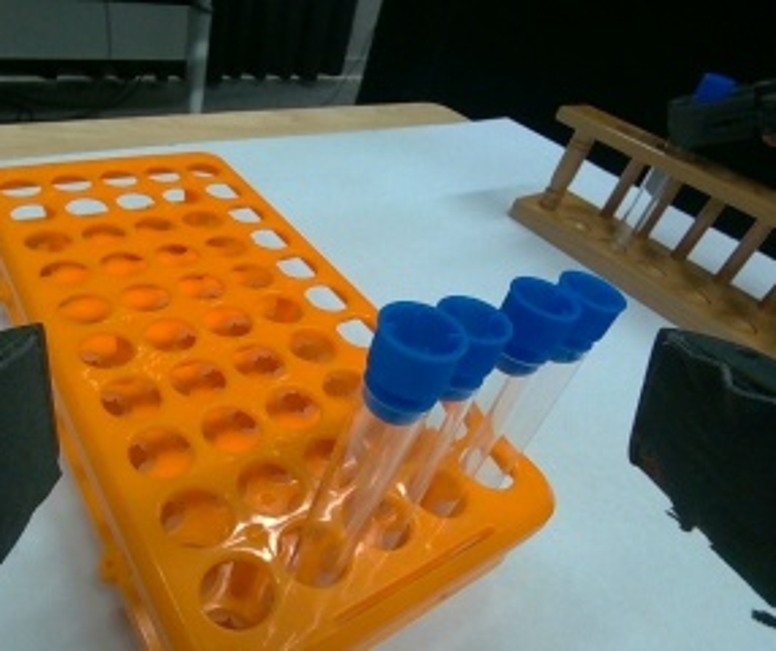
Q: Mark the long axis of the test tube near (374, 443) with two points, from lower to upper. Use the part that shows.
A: (308, 585) and (437, 309)
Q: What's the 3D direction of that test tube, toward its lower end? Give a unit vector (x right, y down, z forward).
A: x=-0.28, y=0.71, z=0.64
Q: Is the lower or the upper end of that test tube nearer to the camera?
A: The upper end.
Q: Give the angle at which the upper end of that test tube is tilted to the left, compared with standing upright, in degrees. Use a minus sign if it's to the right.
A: -1
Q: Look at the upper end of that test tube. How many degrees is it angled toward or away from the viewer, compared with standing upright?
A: Toward the viewer by 4 degrees.
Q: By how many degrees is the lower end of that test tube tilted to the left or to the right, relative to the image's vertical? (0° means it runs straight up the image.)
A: To the left by 25 degrees.
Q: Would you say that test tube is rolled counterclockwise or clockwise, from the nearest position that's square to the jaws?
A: Clockwise.
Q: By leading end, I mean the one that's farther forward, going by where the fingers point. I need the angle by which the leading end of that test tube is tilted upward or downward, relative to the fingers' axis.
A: Downward by 64 degrees.
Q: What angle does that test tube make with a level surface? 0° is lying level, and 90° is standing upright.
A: 86 degrees.
